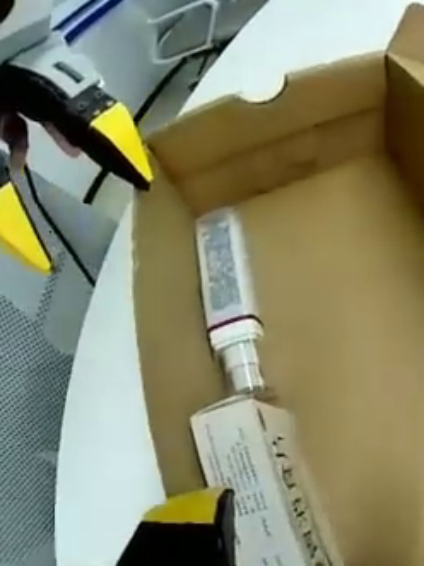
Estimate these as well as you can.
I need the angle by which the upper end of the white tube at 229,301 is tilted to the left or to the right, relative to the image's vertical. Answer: 9 degrees left
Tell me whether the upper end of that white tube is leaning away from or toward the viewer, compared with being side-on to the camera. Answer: away
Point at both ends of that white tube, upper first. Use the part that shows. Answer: 218,209 and 247,394
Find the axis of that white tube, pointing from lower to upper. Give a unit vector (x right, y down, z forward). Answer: (-0.12, -0.87, 0.47)
